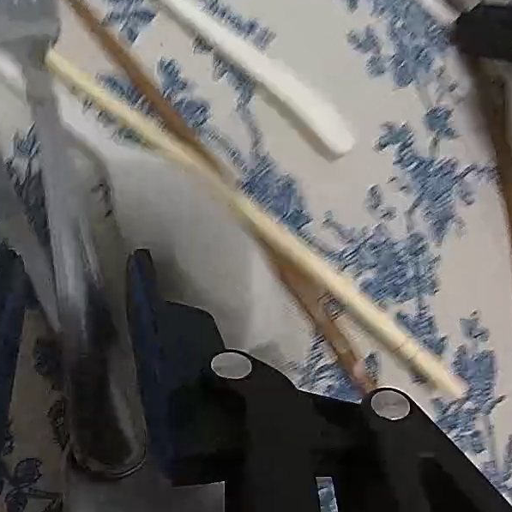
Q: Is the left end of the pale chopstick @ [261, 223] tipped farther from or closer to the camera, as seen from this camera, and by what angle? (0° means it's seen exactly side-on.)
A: 7° closer to the camera.
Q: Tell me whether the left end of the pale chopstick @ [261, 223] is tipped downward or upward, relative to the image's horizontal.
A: Upward.
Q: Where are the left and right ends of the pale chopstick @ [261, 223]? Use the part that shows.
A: [49, 53] and [462, 396]
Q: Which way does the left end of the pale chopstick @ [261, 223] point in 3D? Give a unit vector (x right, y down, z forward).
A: x=-0.76, y=-0.63, z=-0.12
